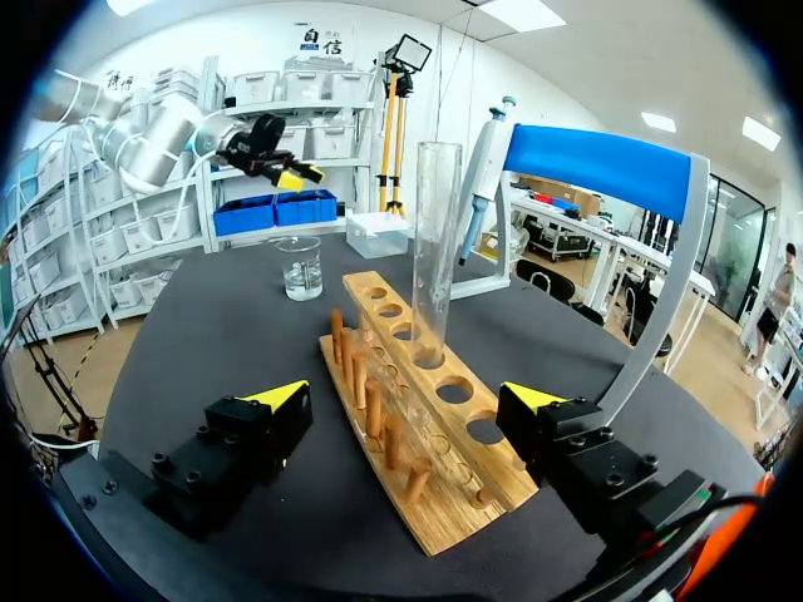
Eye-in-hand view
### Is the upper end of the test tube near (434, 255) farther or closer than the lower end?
closer

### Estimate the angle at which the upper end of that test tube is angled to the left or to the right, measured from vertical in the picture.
right by 4°

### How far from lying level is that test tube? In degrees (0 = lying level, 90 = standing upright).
88°

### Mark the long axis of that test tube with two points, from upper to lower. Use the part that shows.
(439, 142) and (425, 367)

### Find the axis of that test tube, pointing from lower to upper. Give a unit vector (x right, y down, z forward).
(0.01, -0.87, -0.49)

